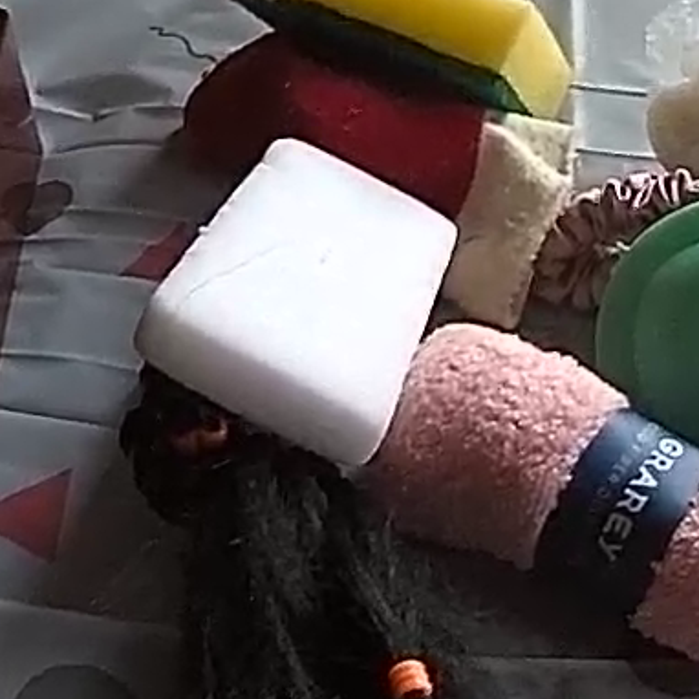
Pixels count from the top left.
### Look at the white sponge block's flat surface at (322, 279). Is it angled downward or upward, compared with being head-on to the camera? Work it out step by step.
Normal (right, down, forward): (0.37, -0.69, -0.62)
Result: up

